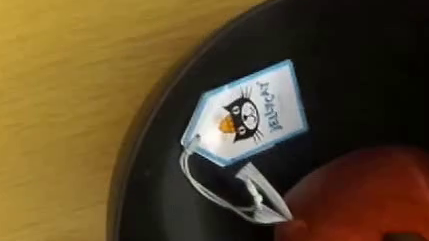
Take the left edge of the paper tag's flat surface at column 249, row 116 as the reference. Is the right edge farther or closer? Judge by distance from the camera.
farther
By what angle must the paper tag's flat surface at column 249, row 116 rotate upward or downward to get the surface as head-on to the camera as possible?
turn it 20° upward
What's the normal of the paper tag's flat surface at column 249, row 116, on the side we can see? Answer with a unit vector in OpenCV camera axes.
x=0.28, y=0.34, z=-0.90
